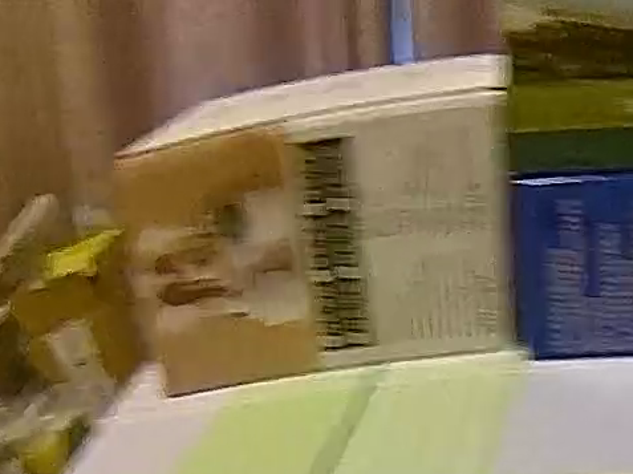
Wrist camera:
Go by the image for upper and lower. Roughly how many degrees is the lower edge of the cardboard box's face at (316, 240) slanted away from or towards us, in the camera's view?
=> Away from us by 17°.
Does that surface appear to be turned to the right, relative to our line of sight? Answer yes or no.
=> No.
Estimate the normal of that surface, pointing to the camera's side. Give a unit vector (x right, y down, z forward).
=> (-0.22, 0.29, -0.93)
